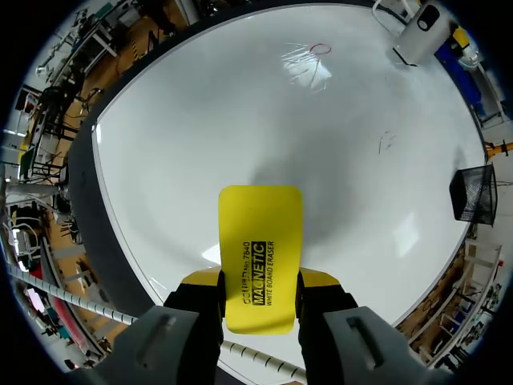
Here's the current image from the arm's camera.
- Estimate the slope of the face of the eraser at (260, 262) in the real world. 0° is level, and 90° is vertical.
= 3 degrees.
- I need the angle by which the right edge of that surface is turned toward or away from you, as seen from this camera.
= 0 degrees.
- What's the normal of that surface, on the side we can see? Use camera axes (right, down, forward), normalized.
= [-0.02, -0.04, -1.00]
